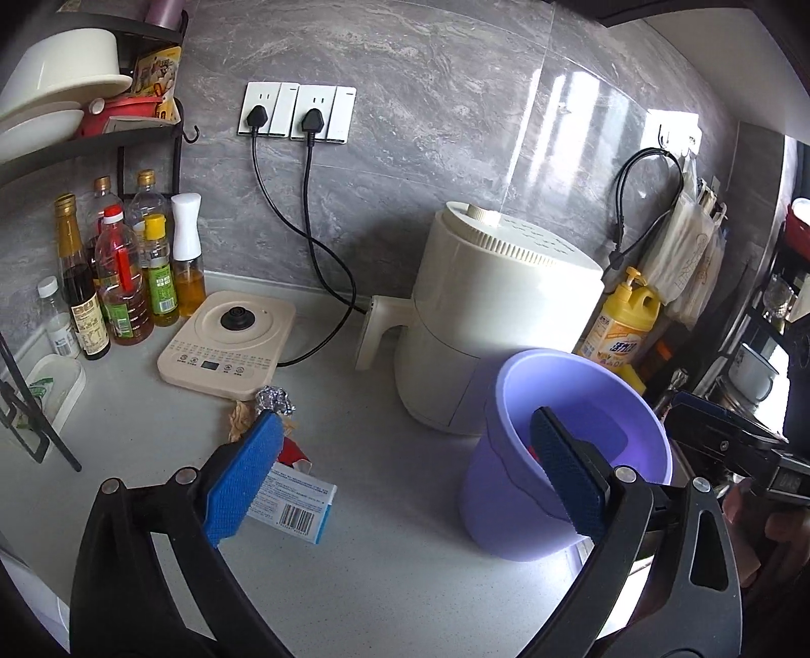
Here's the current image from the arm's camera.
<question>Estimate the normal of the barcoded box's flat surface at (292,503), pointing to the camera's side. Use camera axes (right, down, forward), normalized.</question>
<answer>[0.16, -0.51, -0.85]</answer>
